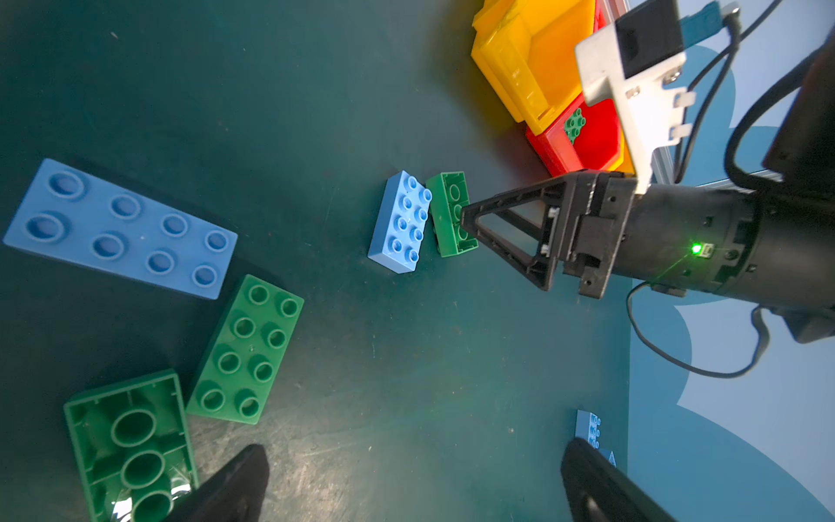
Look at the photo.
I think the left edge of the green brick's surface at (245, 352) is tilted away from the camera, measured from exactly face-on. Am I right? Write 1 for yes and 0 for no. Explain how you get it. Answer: Normal (right, down, forward): [0.66, -0.09, -0.75]
Result: 0
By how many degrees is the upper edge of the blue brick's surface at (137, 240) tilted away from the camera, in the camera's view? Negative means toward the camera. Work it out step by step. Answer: Normal (right, down, forward): [0.69, -0.10, -0.72]
Result: 8
